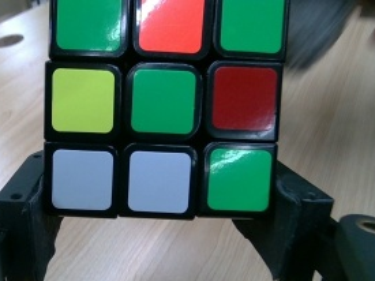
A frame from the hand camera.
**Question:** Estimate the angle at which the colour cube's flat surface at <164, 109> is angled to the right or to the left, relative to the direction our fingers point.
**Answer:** 1° left

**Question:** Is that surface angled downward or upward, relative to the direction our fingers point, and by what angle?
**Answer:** 12° up

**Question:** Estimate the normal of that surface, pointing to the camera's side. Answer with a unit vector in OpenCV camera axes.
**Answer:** (0.21, 0.02, -0.98)

